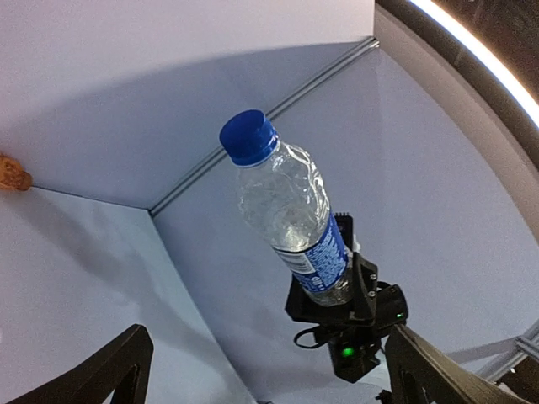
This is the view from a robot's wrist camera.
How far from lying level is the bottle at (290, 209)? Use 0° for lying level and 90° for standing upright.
12 degrees
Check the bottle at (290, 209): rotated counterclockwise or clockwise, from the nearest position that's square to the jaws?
counterclockwise
